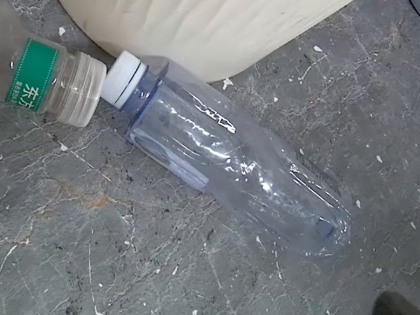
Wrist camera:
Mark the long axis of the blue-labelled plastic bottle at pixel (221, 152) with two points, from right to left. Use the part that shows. (346, 246) and (110, 68)
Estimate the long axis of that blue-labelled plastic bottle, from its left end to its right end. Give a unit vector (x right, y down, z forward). x=0.80, y=0.56, z=0.23
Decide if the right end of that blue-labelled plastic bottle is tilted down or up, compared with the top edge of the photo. down
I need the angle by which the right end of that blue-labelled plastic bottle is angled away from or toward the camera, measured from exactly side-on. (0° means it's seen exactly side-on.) away by 16 degrees
